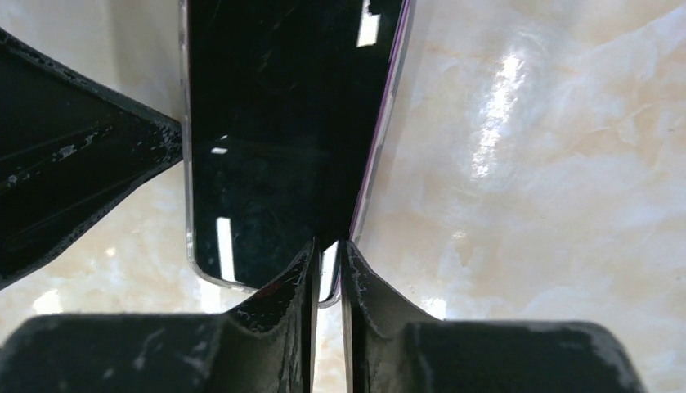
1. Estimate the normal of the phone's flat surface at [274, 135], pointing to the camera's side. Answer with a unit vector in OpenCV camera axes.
x=-0.11, y=0.39, z=-0.92
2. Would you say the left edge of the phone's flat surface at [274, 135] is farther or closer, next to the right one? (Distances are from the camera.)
Farther.
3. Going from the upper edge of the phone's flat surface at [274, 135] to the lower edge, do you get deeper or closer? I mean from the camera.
Deeper.
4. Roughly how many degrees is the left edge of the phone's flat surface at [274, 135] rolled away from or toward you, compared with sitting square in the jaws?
Away from me by 7 deg.
